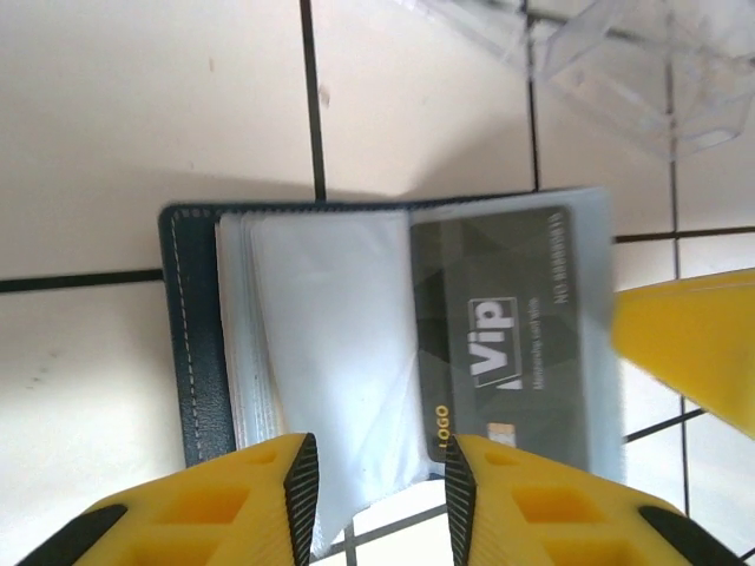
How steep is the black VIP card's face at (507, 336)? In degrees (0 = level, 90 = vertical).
61°
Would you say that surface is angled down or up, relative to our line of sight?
Down
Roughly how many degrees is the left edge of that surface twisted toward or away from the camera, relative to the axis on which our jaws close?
Away by 33°
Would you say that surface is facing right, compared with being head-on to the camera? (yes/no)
No
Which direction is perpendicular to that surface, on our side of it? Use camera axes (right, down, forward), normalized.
x=-0.55, y=0.07, z=-0.83
